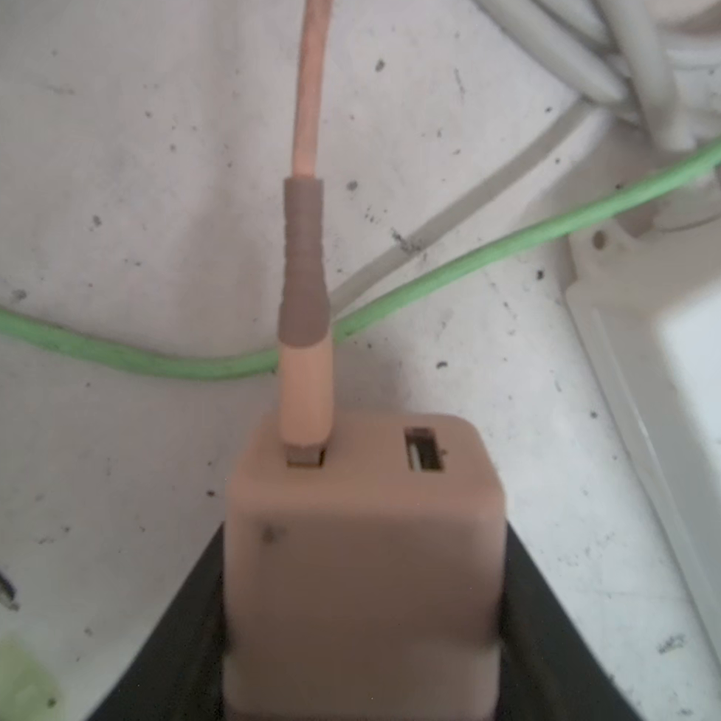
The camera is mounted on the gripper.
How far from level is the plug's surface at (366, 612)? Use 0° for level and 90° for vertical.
6 degrees
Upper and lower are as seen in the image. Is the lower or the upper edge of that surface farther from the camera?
the lower edge
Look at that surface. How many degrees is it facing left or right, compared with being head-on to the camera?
1 degree right
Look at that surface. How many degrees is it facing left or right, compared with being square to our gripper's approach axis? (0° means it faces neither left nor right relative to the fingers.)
0 degrees
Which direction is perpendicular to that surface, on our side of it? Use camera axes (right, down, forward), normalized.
x=0.01, y=0.26, z=-0.97
